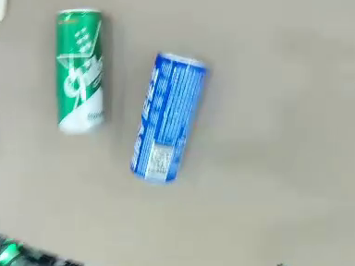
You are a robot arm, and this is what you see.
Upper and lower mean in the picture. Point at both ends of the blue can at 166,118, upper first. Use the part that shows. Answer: 182,56 and 150,180
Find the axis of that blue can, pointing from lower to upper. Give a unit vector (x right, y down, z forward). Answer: (0.25, -0.93, -0.27)
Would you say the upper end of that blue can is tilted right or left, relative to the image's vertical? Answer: Right.
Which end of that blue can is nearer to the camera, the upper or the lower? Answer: Upper.
